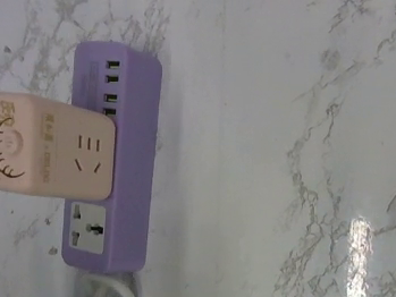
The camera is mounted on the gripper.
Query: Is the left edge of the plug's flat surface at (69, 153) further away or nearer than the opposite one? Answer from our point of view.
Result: Nearer.
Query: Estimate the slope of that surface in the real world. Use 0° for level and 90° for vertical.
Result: 90°.
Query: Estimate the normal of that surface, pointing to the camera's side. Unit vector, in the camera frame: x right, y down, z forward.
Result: [0.76, 0.04, -0.65]
